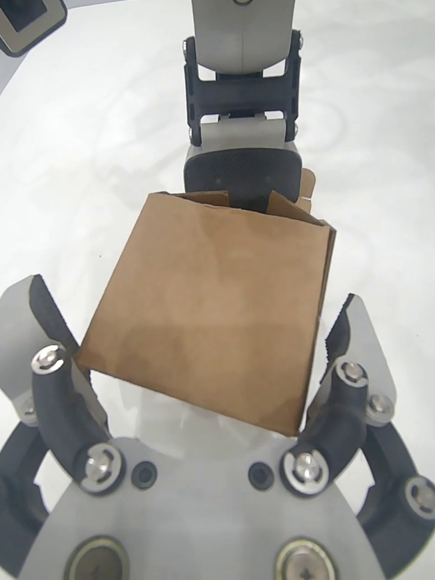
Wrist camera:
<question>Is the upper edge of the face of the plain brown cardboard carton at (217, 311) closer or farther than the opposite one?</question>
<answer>farther</answer>
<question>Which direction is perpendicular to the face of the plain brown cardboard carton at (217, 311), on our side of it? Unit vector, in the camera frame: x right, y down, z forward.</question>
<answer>(-0.03, -0.32, -0.95)</answer>
